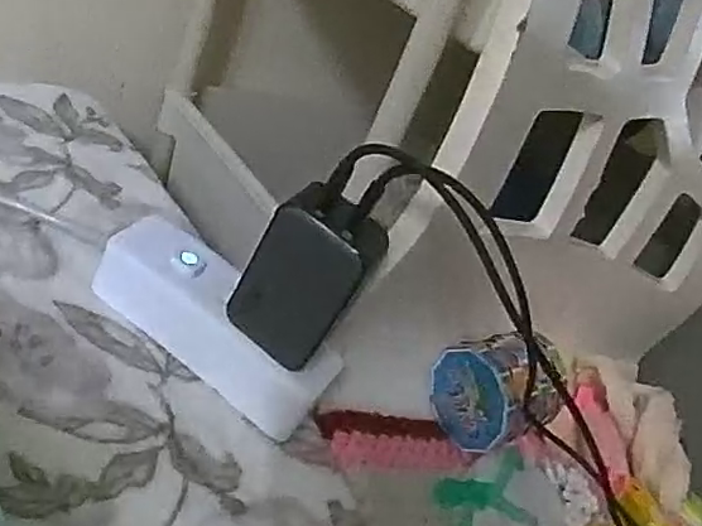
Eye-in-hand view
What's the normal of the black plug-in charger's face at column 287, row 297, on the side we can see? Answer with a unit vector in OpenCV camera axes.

[-0.31, 0.34, -0.89]

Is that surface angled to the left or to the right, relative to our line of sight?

left

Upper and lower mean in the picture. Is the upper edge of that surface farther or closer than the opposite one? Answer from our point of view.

closer

